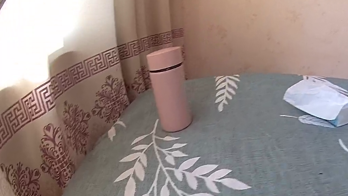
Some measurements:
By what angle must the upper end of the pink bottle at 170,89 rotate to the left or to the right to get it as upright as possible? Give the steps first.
Ends: upper 164,48; lower 178,130
Axis, lower to upper (right, down, forward): (-0.20, -0.92, -0.35)
Up: (-0.20, -0.91, -0.35)
Result: 0 degrees
